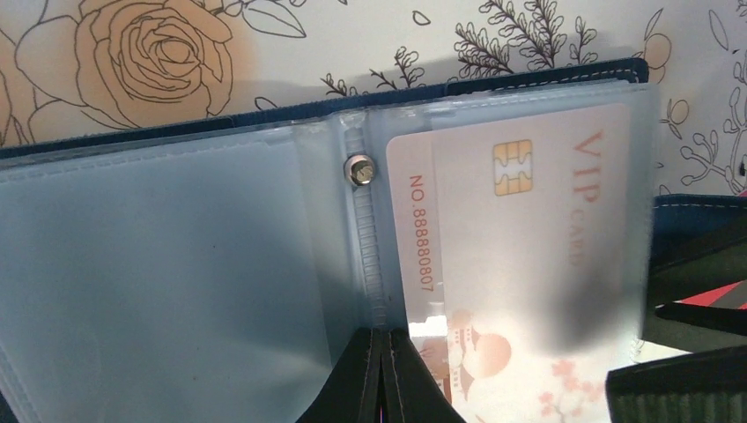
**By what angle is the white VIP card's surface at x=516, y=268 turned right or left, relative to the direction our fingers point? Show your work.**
Normal (right, down, forward): (0.21, 0.25, -0.94)
Fingers: (0.02, -0.42, 0.91)
Result: 14 degrees right

